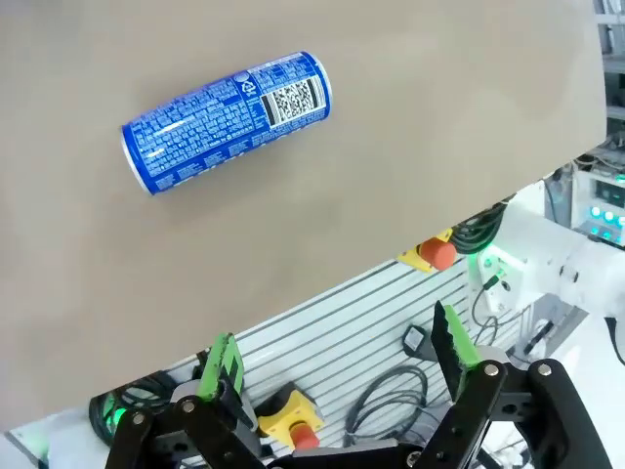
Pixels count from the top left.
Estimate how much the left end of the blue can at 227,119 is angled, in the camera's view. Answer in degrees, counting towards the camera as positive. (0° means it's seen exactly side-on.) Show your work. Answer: Ends: left 131,168; right 327,78
Axis, right to left (right, down, forward): x=-0.86, y=0.46, z=-0.21
Result: 9
